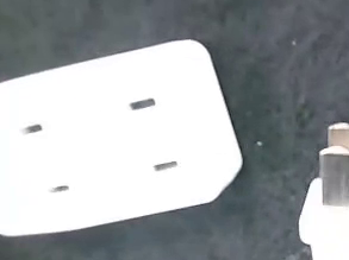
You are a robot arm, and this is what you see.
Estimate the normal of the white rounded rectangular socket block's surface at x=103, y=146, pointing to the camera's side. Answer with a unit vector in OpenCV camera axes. [-0.34, 0.22, -0.92]
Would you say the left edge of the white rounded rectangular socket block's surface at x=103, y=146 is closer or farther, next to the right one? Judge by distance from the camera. farther
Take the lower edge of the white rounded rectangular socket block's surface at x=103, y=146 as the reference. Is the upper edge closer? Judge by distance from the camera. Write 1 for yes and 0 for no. 1
